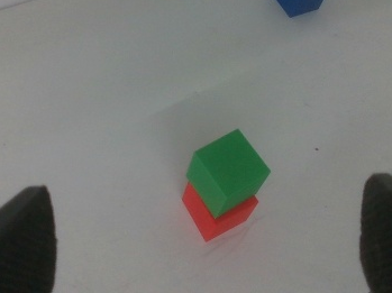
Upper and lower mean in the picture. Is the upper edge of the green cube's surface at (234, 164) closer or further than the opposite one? further
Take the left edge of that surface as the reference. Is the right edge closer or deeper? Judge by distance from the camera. deeper
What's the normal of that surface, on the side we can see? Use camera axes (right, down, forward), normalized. (0.12, -0.40, -0.91)
